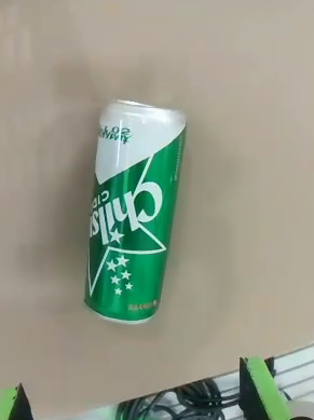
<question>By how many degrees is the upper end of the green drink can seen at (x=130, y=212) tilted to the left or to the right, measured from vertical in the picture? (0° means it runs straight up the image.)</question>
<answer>To the right by 7°</answer>
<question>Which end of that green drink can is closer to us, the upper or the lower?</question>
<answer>The upper end</answer>
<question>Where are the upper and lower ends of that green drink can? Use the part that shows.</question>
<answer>(x=144, y=103) and (x=116, y=322)</answer>
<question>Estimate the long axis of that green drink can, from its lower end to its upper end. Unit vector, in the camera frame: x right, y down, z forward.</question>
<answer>(0.14, -0.95, -0.26)</answer>
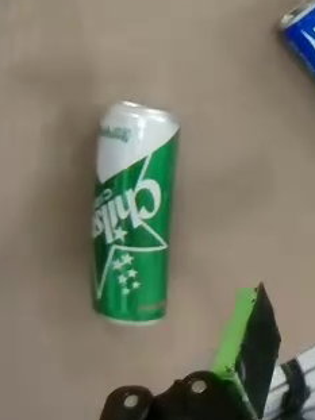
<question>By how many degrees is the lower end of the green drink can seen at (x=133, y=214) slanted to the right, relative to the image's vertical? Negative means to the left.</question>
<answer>-4</answer>
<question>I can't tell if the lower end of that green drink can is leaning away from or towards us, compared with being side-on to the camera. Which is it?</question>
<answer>Away from us</answer>
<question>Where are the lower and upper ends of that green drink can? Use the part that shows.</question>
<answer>(x=129, y=324) and (x=145, y=104)</answer>
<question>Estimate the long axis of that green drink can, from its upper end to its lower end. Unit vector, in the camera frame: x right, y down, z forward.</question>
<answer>(-0.10, 0.98, 0.18)</answer>
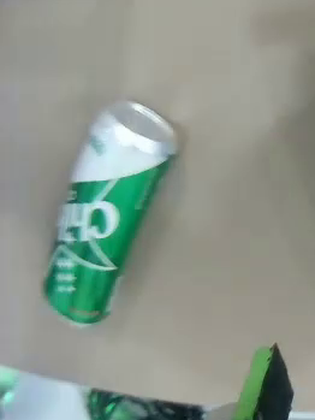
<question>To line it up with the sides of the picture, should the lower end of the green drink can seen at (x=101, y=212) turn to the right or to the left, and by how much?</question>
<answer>Turn it to the right by 17°</answer>
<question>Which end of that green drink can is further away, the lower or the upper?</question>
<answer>The lower end</answer>
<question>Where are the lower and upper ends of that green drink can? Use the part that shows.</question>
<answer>(x=73, y=323) and (x=140, y=104)</answer>
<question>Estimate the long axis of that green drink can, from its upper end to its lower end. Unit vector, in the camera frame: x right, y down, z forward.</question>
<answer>(-0.34, 0.84, 0.41)</answer>
